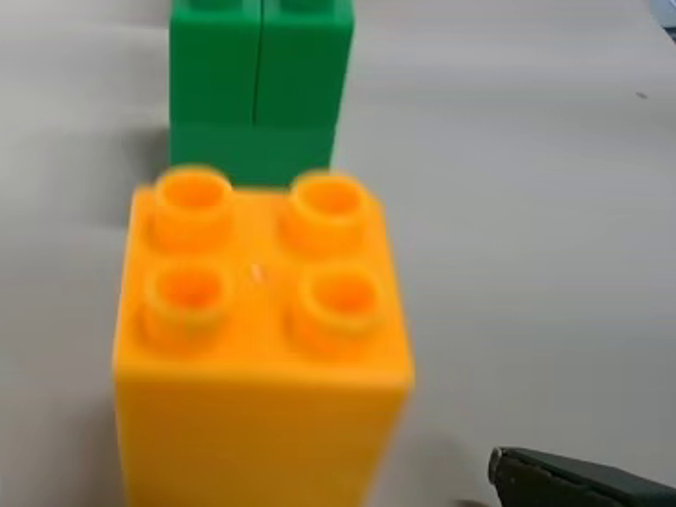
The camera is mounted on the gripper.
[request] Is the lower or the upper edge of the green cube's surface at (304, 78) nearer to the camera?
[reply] Upper.
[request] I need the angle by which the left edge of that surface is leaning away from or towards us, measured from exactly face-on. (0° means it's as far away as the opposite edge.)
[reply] 7 degrees towards.
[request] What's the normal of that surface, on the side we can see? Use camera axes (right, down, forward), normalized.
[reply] (0.14, 0.59, -0.79)
